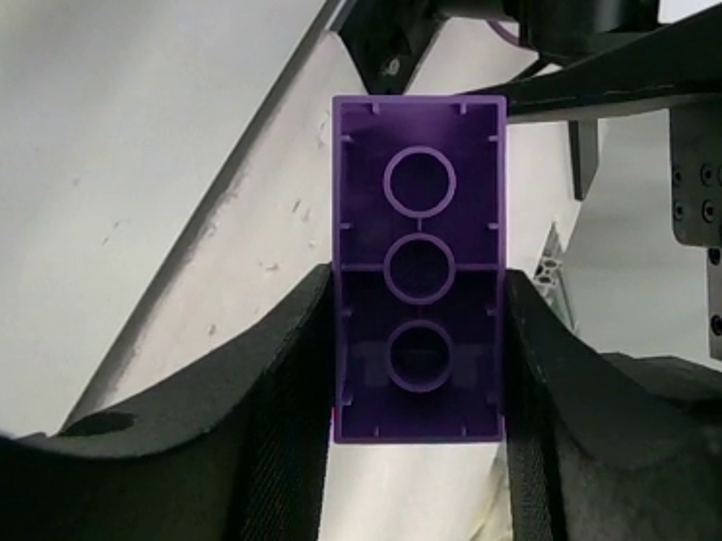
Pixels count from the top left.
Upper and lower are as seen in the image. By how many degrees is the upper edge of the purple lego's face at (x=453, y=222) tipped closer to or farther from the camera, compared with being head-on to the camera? closer by 1°
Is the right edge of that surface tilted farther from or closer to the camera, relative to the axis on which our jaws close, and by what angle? 0°
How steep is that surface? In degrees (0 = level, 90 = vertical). 68°
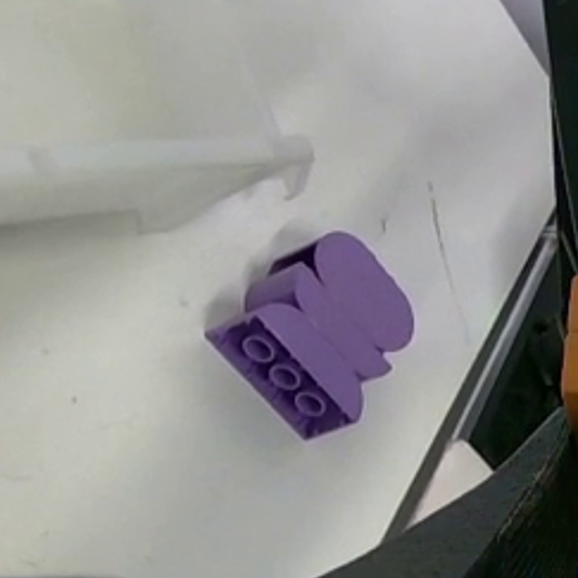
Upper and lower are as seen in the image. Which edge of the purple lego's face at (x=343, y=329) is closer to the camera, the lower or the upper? lower
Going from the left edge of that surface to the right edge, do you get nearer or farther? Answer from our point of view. farther
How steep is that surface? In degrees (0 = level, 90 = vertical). 1°
